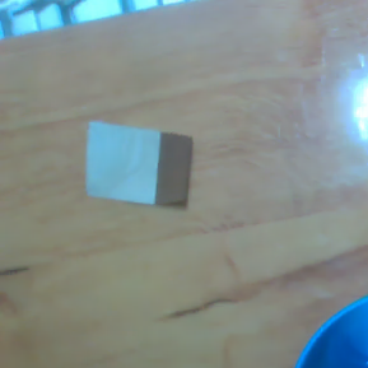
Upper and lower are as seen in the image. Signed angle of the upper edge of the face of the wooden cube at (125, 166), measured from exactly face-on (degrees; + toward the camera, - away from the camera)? 2
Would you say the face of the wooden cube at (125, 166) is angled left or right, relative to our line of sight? left
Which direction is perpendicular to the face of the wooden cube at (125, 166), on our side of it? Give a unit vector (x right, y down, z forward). x=-0.38, y=0.05, z=-0.92
